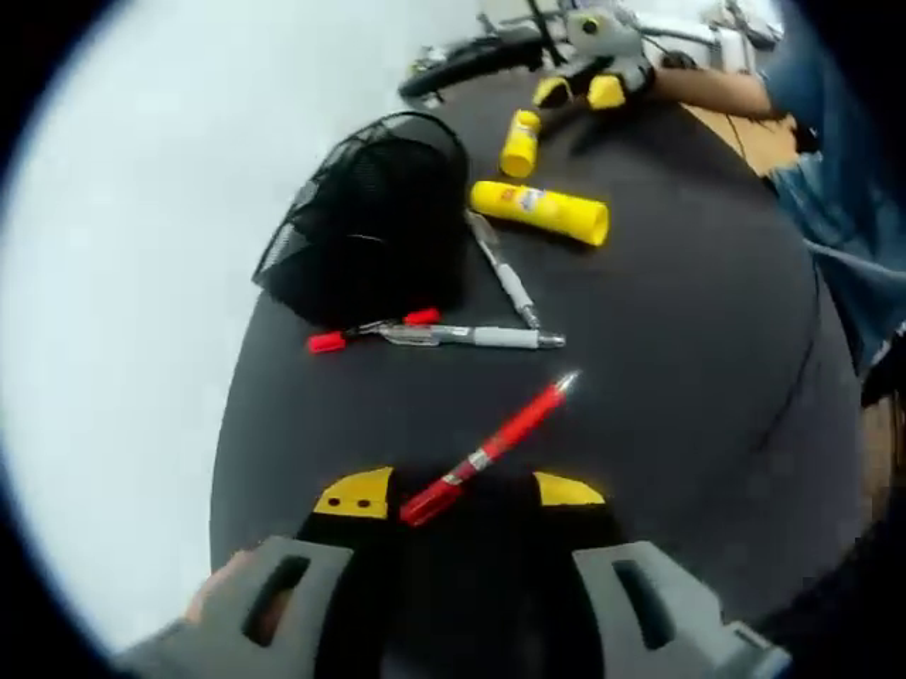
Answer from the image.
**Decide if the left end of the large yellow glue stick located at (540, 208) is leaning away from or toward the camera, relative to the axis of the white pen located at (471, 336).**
Away

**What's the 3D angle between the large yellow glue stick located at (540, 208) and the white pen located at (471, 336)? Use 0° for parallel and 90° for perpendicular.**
26 deg

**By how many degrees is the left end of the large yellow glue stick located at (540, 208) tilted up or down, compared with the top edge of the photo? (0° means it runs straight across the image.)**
13 deg up

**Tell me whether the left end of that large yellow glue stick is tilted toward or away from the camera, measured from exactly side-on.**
Away

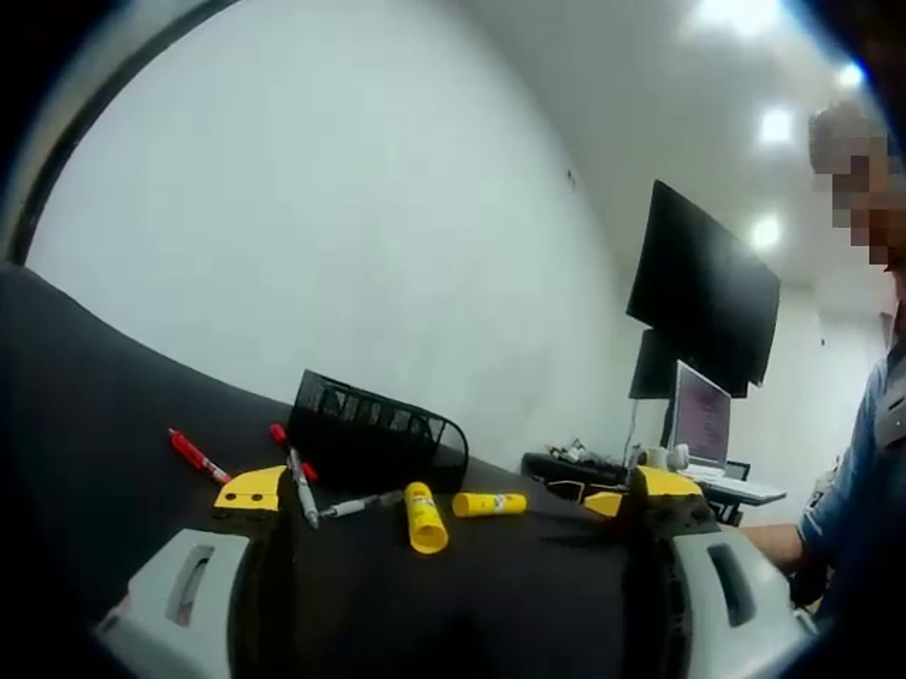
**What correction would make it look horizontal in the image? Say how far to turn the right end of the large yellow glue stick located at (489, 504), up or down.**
Turn it 1 deg down

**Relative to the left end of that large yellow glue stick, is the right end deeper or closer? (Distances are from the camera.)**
Deeper

